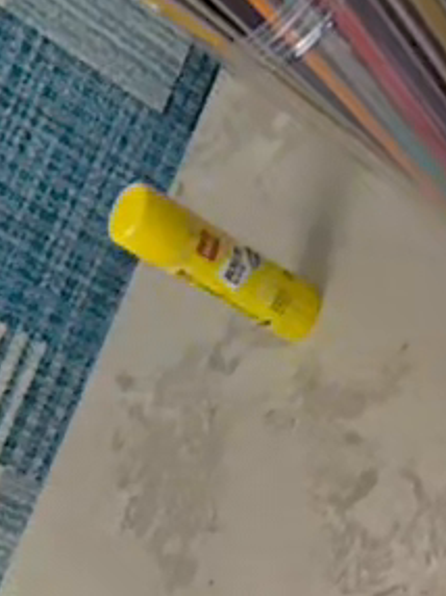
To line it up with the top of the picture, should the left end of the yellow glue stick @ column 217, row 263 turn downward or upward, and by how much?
Turn it down by 30°.
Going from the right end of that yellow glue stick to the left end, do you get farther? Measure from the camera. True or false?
False.
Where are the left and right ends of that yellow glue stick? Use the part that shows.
column 116, row 204 and column 316, row 321
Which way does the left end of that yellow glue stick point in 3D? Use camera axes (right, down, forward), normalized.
x=-0.76, y=-0.40, z=-0.51
